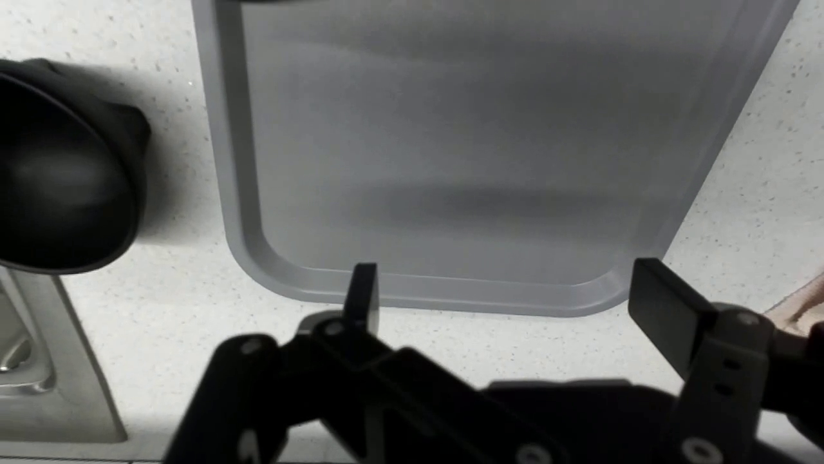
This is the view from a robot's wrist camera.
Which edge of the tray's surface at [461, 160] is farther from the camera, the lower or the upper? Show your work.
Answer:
Normal (right, down, forward): [0.01, 0.58, -0.81]
Result: lower
